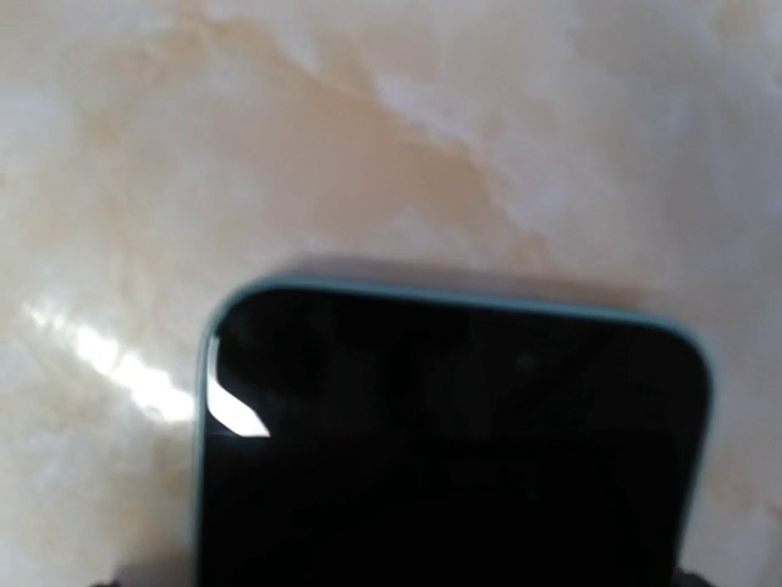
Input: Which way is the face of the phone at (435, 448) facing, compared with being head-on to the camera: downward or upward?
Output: down
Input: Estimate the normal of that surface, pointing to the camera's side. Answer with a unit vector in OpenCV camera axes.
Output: [0.01, 0.10, -1.00]
